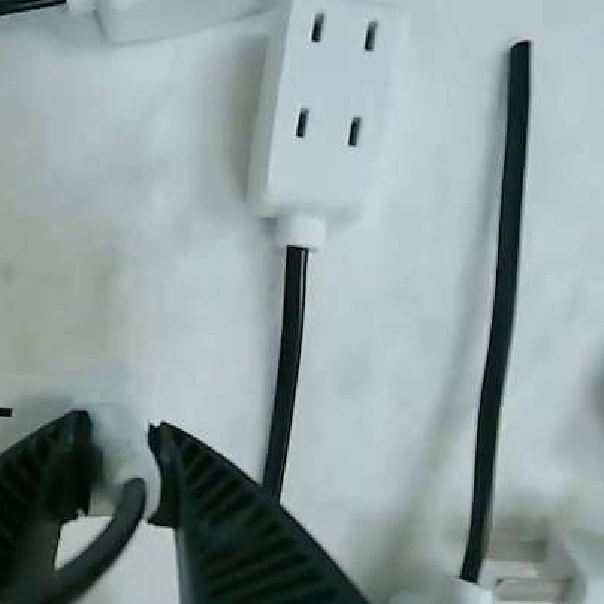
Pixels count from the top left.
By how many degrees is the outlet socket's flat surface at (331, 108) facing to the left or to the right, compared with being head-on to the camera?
To the right by 15°

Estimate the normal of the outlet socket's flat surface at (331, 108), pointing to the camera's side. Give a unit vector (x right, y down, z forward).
[0.23, -0.05, -0.97]

